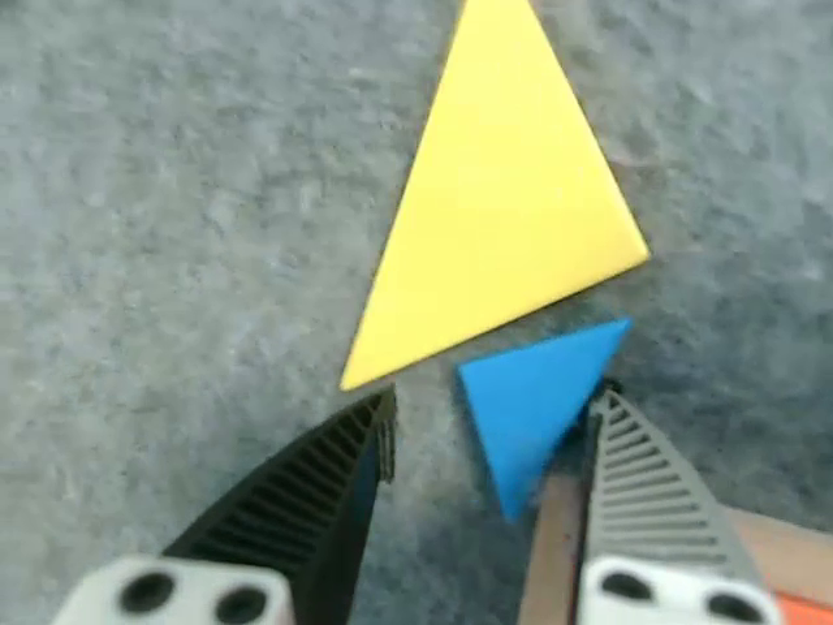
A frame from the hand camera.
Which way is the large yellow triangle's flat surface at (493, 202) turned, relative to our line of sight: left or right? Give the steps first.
Normal (right, down, forward): x=-0.34, y=0.07, z=-0.94
Result: Left.

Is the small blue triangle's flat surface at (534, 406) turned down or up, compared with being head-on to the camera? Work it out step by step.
Normal (right, down, forward): x=-0.33, y=0.08, z=-0.94
Result: Down.

